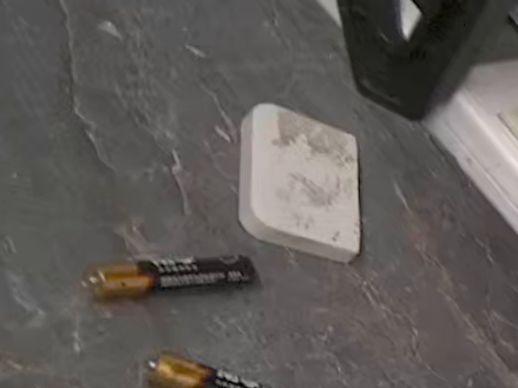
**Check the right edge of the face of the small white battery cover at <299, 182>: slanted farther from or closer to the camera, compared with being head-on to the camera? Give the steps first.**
Normal (right, down, forward): (0.39, -0.48, -0.78)
Result: farther

